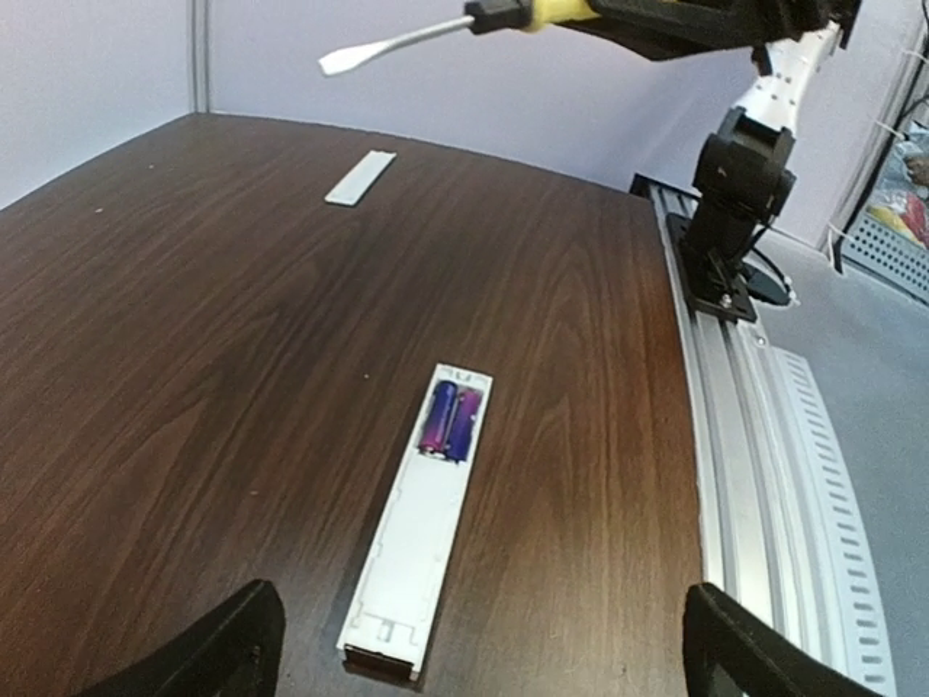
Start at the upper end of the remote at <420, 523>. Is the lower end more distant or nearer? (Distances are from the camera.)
nearer
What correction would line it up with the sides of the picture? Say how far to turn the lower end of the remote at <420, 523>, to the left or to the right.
turn it to the right by 16°
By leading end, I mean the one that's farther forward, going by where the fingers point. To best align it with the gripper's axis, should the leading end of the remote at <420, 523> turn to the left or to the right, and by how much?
turn it to the left by 10°
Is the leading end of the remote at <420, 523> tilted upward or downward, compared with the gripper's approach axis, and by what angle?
upward by 16°
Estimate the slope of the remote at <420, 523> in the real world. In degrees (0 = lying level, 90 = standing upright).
1°
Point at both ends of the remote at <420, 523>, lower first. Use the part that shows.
<376, 678> and <465, 368>
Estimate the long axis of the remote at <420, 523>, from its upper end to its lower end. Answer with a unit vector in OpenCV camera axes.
[-0.19, 0.61, -0.77]
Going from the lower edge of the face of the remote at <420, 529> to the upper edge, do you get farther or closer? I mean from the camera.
farther
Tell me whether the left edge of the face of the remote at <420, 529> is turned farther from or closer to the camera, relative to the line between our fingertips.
closer to the camera
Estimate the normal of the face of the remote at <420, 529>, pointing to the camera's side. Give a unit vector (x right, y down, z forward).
[0.16, -0.75, -0.64]
